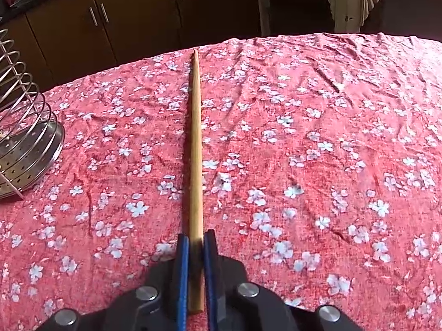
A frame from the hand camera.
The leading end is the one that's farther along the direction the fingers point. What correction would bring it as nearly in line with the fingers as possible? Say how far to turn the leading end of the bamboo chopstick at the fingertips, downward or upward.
Turn it 35 degrees down
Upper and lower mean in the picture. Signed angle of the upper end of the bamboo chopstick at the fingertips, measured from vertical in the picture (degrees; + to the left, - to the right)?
0
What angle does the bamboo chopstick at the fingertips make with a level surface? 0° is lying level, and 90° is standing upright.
1 degree
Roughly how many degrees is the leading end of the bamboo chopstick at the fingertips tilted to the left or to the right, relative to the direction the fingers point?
0 degrees
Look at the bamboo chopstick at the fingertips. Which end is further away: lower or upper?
Upper
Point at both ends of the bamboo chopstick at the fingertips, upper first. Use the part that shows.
195,49 and 196,313
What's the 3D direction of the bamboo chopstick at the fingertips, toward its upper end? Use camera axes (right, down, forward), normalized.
(-0.07, -0.73, 0.68)
